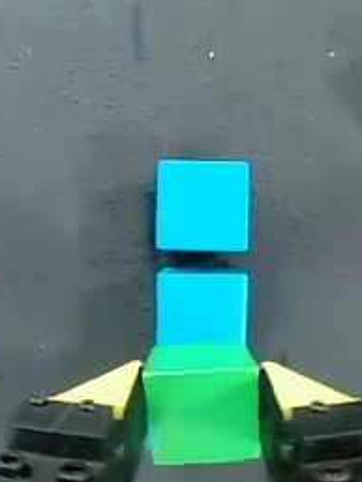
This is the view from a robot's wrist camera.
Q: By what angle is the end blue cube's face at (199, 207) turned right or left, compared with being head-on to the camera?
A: 0°
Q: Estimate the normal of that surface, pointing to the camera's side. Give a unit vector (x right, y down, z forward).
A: [-0.05, 0.03, -1.00]
